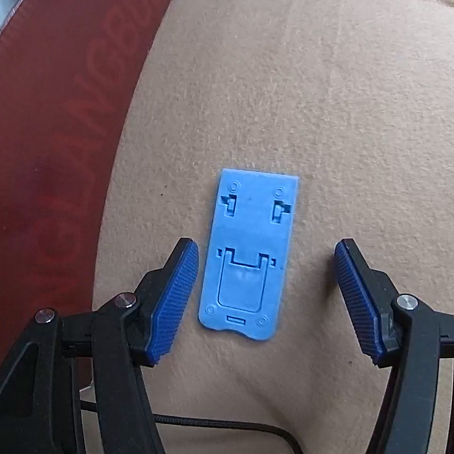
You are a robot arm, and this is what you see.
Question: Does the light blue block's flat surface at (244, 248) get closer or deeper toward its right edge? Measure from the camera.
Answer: closer

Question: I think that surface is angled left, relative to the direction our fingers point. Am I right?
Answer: yep

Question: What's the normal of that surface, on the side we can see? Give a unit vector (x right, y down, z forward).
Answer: [-0.28, -0.06, -0.96]

